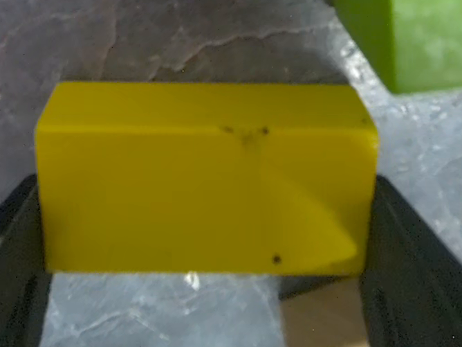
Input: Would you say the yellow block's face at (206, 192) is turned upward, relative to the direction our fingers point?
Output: Yes
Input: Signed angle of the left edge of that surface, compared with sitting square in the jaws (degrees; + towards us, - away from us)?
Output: -1
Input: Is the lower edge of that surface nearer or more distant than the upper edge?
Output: More distant
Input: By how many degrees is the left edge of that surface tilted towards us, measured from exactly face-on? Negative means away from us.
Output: 0
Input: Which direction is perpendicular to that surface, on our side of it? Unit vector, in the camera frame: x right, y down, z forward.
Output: [0.05, 0.59, -0.80]
